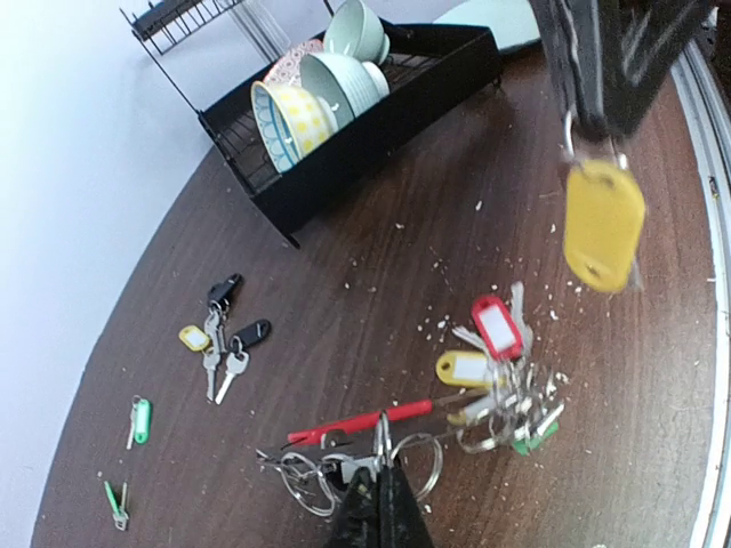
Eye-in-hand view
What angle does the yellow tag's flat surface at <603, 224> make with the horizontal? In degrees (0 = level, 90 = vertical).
79°
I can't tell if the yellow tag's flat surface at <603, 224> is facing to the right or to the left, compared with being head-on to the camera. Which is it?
left
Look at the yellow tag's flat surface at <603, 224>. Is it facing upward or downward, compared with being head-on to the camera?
down
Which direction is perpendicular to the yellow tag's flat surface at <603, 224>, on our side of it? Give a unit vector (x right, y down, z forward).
x=-0.66, y=0.68, z=-0.33
